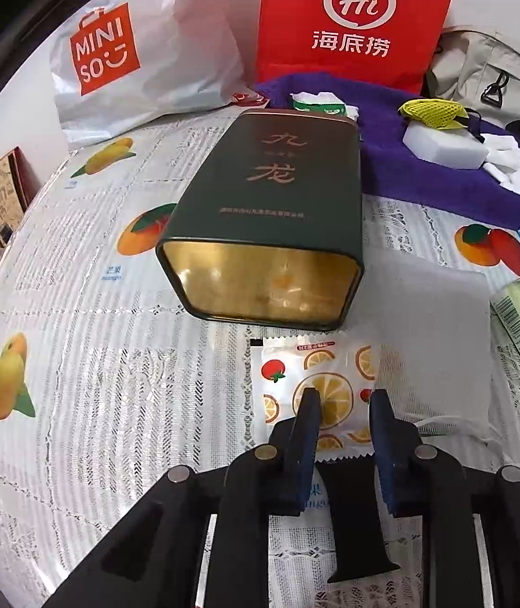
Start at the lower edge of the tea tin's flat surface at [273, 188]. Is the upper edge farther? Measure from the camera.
yep
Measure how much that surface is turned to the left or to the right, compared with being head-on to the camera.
1 degree to the left
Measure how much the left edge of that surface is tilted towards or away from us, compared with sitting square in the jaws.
10 degrees towards us
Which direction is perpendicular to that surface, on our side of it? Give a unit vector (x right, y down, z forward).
[-0.08, -0.48, -0.87]
